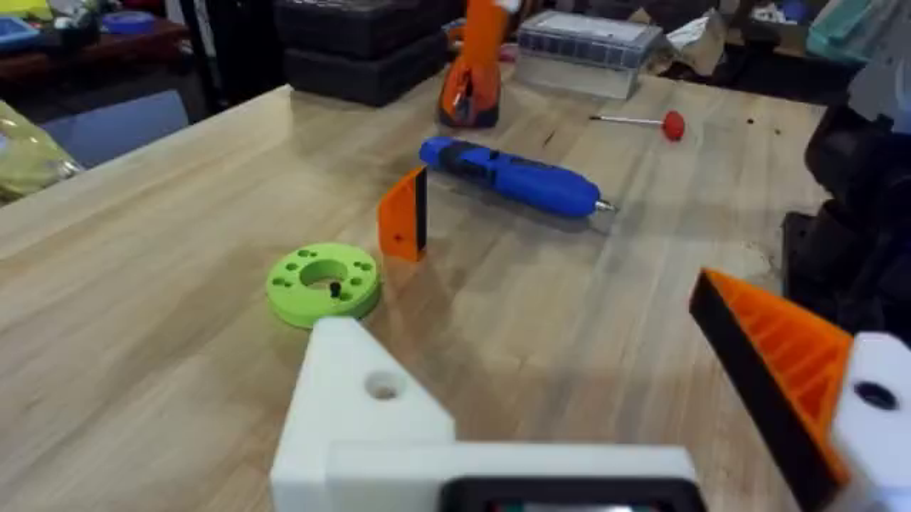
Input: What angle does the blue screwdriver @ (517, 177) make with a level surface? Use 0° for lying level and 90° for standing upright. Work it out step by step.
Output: Ends: right (615, 209); left (421, 146)
Axis, left to right (right, down, forward): x=0.82, y=0.35, z=-0.44
Up: x=0.04, y=-0.79, z=-0.61
Result: 1°
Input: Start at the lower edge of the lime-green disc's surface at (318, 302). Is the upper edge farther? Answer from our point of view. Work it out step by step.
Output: Normal (right, down, forward): x=0.03, y=-0.78, z=-0.62
Result: yes
